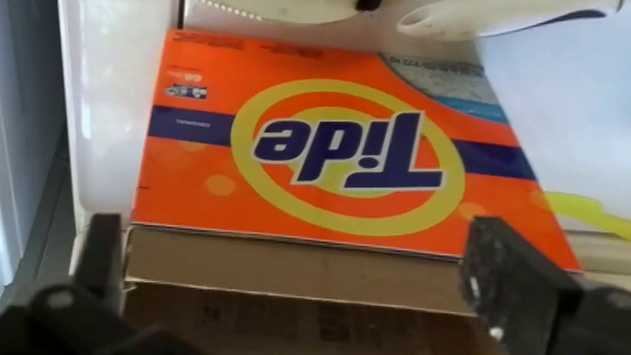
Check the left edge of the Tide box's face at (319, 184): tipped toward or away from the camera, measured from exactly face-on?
toward

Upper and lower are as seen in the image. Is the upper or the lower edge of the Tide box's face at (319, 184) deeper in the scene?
upper

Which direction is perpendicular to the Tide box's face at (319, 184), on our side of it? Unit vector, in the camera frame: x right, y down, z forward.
[0.22, -0.72, -0.66]

